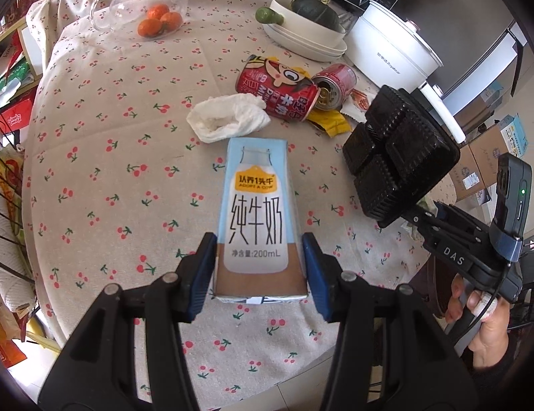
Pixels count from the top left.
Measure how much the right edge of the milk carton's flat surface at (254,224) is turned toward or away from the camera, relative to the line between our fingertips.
5° away from the camera.
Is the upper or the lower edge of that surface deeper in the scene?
The upper edge.
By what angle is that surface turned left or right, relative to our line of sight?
6° right.
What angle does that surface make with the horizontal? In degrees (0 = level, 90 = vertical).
17°.
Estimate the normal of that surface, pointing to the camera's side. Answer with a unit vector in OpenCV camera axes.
(0.14, -0.50, -0.85)
